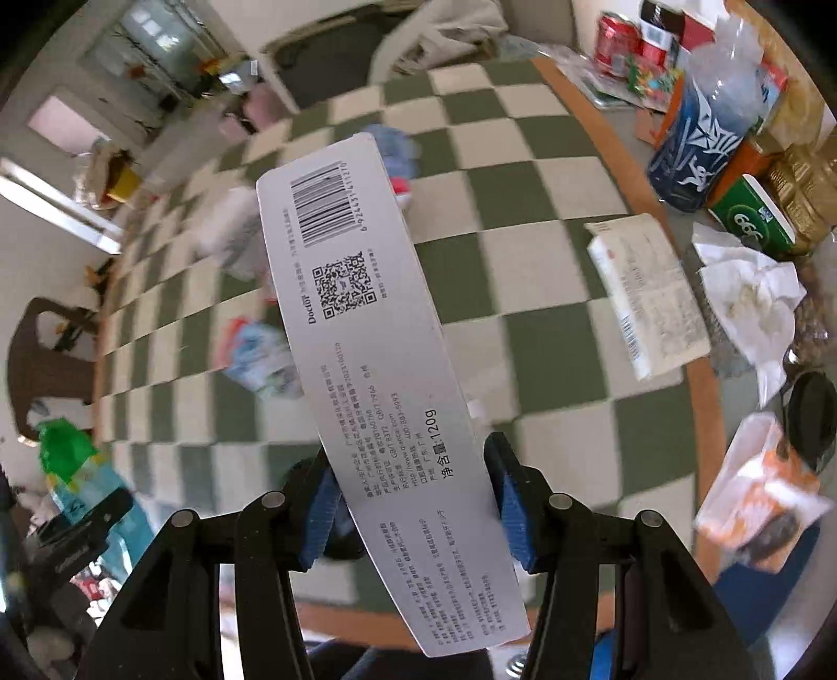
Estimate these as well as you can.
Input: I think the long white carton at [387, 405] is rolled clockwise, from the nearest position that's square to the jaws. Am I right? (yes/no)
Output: No.
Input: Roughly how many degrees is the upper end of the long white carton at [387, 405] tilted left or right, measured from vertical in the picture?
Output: Left by 20 degrees.
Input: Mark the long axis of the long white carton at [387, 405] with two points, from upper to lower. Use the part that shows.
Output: [308, 147] and [487, 651]
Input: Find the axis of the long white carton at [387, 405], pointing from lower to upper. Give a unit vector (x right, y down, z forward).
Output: (-0.32, -0.94, 0.05)
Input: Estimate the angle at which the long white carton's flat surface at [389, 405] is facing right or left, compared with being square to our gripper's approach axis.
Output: Left by 2 degrees.
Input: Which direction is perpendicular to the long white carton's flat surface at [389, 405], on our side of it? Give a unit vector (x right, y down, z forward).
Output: (-0.02, -0.05, -1.00)
